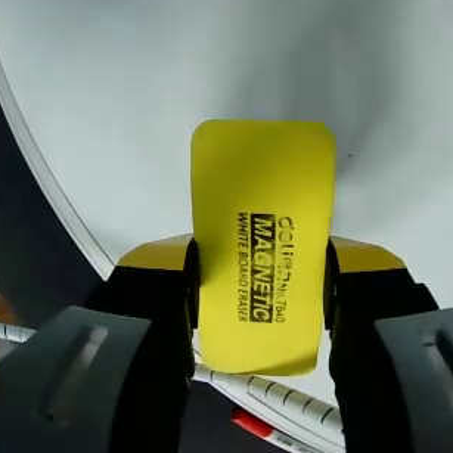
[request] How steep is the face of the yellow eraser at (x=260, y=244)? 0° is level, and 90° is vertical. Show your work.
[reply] Normal (right, down, forward): x=-0.15, y=0.30, z=-0.94
Up: x=-0.19, y=0.33, z=-0.93
Result: 3 deg
